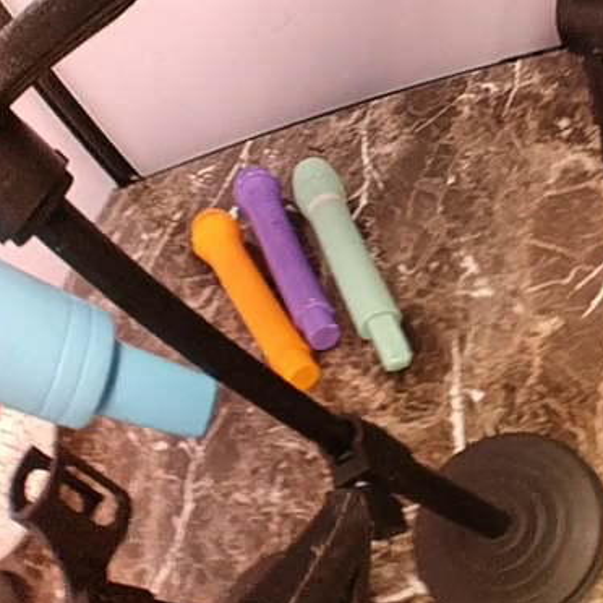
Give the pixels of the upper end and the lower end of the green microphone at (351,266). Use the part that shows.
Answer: (304,160) and (402,369)
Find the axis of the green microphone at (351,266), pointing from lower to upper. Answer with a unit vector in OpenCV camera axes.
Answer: (-0.25, -0.70, 0.66)
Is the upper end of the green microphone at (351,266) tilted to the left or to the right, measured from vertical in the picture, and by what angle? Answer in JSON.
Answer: {"direction": "left", "degrees": 25}
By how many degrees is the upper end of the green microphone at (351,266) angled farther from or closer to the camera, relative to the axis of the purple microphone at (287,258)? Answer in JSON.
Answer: {"direction": "closer", "degrees": 1}
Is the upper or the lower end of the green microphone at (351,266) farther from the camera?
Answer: Upper
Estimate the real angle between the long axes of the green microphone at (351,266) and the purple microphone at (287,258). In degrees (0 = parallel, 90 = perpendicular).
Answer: 4 degrees
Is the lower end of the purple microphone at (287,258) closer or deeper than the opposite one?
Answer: Closer
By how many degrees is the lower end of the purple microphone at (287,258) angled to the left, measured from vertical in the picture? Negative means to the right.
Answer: -24
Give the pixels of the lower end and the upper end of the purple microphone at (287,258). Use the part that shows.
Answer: (329,348) and (248,167)
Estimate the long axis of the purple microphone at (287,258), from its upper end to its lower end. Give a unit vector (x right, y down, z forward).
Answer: (0.30, 0.66, -0.68)
